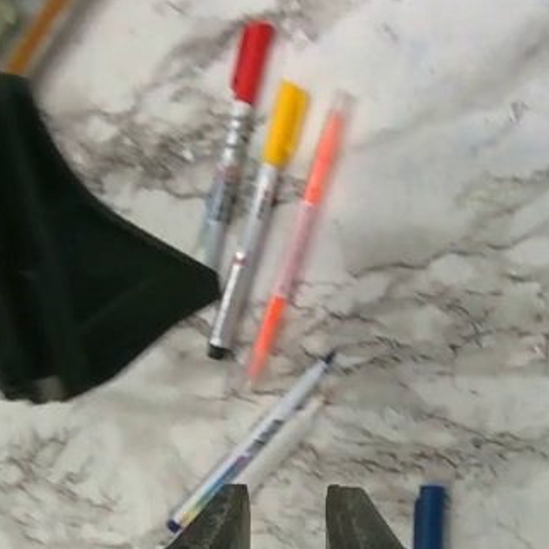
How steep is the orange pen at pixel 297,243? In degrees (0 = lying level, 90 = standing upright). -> 1°.
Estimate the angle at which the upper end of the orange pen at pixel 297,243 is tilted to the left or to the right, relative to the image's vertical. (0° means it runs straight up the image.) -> 18° right.
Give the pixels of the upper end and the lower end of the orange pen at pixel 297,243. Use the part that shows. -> 345,93 and 252,383
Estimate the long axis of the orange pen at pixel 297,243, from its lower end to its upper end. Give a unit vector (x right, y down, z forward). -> (0.31, -0.95, -0.02)
